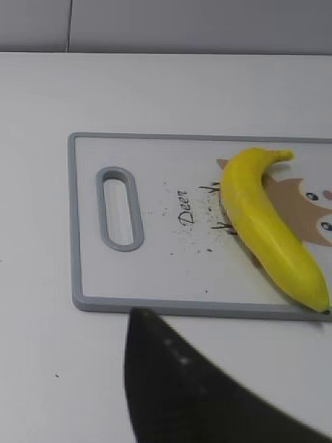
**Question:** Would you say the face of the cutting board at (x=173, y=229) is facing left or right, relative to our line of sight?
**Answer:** right

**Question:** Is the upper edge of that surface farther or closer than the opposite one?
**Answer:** farther

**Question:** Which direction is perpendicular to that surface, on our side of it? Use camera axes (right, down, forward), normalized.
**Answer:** (0.21, -0.66, -0.72)

